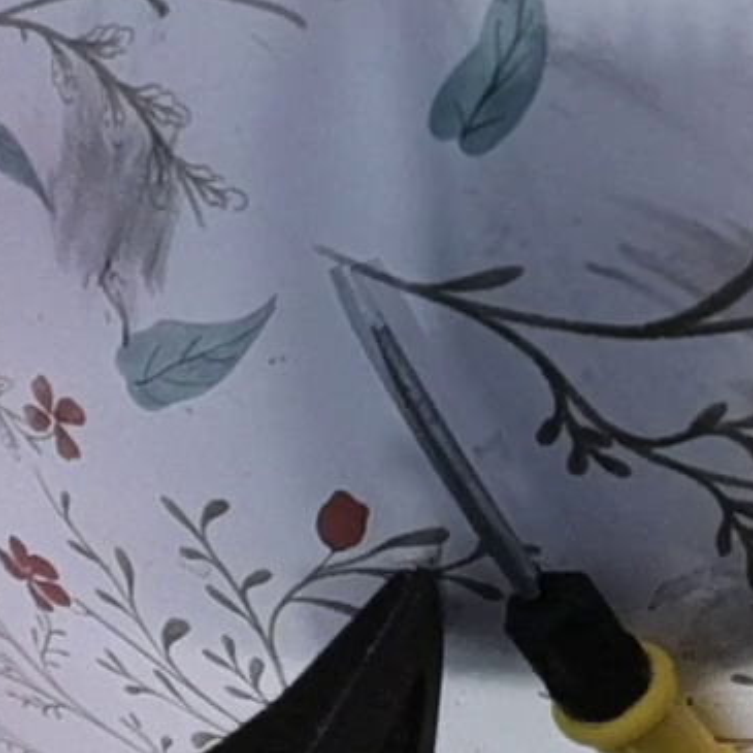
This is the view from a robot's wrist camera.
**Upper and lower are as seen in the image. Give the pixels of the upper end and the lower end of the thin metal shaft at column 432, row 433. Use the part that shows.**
column 340, row 264 and column 535, row 596

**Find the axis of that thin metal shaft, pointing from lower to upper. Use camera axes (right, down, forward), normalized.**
[-0.48, -0.85, -0.22]

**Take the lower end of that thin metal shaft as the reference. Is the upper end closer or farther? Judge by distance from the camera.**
Closer.

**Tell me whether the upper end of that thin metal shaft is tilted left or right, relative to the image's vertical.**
Left.

